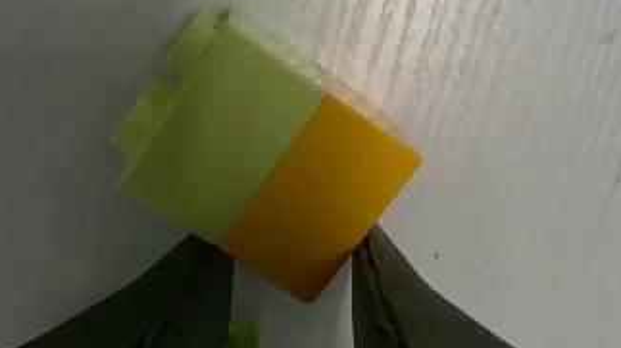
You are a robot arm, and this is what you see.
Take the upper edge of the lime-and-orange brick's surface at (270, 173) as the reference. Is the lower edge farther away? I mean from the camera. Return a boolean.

True

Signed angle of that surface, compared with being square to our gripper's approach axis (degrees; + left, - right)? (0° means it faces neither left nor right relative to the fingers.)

-6

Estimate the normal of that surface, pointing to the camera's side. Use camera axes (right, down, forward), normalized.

[0.07, 0.30, -0.95]

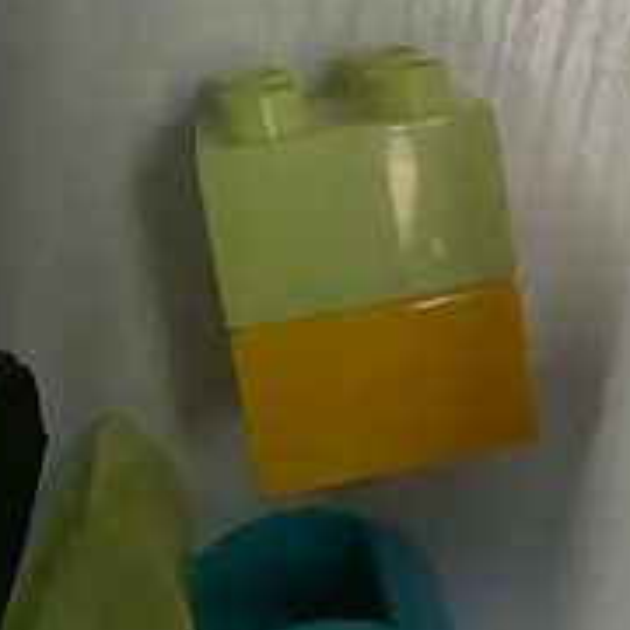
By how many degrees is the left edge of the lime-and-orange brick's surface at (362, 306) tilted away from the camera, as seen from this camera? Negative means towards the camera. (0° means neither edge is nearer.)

-7

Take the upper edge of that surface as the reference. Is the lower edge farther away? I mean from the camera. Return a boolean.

True

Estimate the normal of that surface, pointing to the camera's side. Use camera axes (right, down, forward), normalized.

[0.08, 0.26, -0.96]

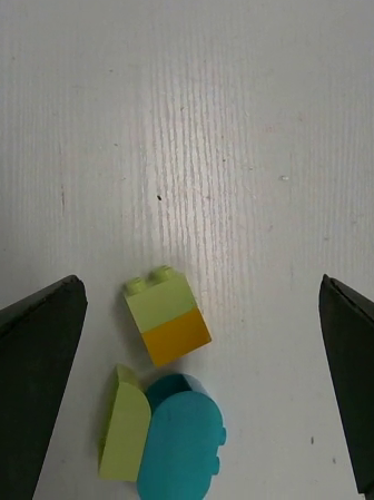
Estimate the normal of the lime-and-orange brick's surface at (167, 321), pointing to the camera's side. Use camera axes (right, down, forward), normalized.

[0.19, 0.01, -0.98]

